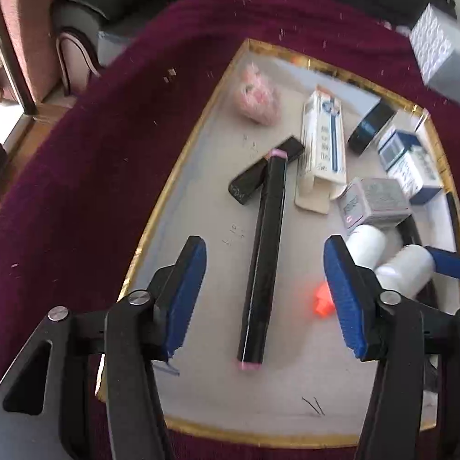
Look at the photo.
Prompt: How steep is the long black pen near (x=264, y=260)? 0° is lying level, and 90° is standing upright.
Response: 3°

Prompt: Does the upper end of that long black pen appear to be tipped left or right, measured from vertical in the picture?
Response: right

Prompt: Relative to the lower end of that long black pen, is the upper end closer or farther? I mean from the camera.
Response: farther

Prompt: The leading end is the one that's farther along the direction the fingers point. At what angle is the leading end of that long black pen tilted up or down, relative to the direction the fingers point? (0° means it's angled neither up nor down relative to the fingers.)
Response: 40° up

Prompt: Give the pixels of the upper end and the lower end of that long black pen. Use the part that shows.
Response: (x=280, y=149) and (x=246, y=369)

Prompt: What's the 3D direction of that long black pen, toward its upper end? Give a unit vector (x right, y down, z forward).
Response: x=0.20, y=-0.91, z=0.36

